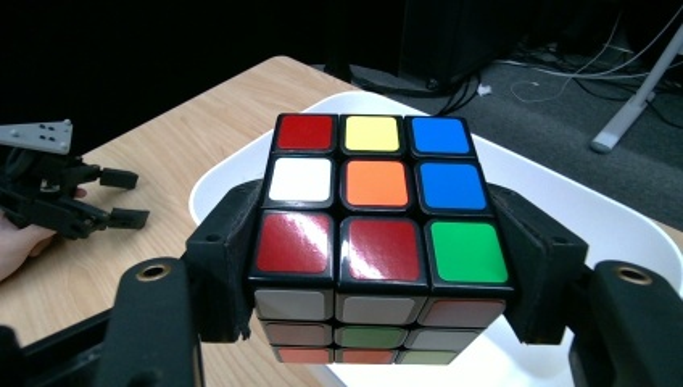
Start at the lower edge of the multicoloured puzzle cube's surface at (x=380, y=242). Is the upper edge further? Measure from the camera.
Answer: yes
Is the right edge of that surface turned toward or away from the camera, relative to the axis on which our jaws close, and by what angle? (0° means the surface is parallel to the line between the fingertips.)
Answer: away by 1 degree
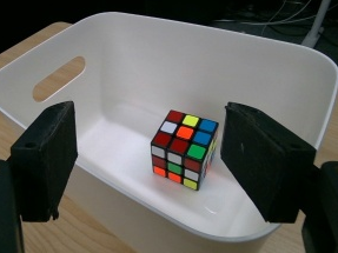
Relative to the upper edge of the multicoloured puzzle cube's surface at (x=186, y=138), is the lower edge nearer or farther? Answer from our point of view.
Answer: nearer
